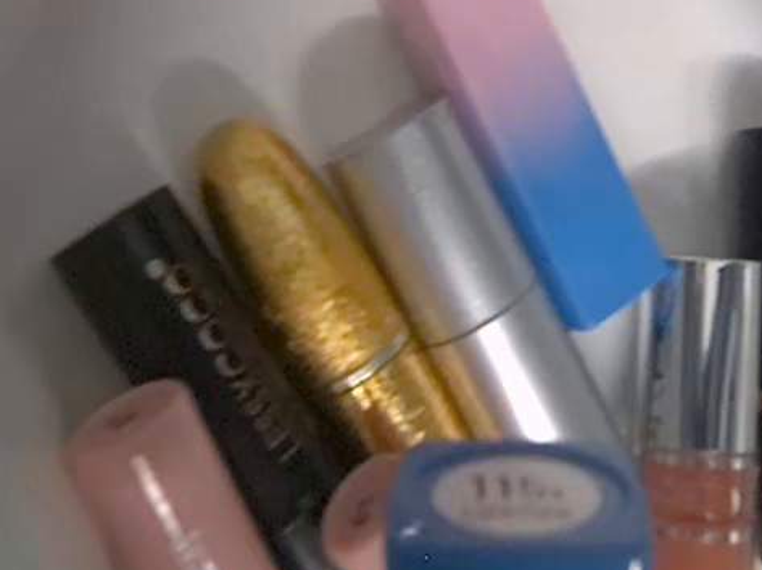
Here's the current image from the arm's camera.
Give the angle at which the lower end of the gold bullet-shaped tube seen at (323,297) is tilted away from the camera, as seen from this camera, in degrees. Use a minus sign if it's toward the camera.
7
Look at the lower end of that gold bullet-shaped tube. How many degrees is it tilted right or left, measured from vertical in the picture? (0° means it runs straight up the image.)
right by 32°
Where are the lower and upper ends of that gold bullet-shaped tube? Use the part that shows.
(429,466) and (218,128)
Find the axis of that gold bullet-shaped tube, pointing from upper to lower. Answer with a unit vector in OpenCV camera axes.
(0.54, 0.83, 0.14)
